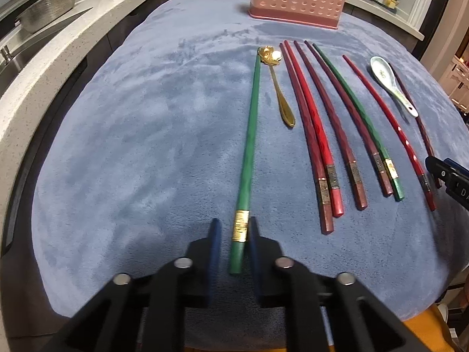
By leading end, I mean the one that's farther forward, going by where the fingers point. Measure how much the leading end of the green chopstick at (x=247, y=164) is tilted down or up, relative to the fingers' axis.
Up by 47°
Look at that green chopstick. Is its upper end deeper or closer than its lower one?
Deeper
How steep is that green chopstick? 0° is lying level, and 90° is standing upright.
0°
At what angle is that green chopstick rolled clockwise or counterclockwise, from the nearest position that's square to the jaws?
Clockwise by 10°
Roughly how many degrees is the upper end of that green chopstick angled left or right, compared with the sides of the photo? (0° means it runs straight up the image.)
Right by 6°
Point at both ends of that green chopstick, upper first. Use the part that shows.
(x=258, y=53) and (x=234, y=274)
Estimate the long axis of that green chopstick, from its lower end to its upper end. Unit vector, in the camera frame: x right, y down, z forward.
x=0.13, y=-0.89, z=0.44
